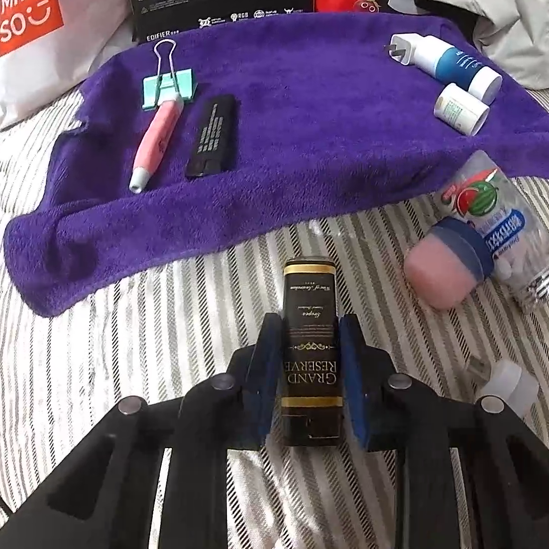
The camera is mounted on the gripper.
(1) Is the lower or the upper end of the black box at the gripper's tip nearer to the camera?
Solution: lower
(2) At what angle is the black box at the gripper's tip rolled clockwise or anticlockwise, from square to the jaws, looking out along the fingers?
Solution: anticlockwise by 2 degrees
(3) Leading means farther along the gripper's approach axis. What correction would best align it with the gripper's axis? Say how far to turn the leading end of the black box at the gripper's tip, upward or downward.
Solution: turn it down by 46 degrees
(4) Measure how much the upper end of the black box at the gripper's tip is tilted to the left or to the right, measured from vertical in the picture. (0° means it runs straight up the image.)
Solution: left by 1 degree
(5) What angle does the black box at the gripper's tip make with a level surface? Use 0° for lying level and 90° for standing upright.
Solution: 0 degrees
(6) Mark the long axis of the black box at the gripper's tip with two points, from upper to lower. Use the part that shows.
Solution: (310, 257) and (315, 446)
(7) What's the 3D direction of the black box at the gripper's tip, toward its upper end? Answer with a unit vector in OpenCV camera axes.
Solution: [0.03, -0.92, 0.40]
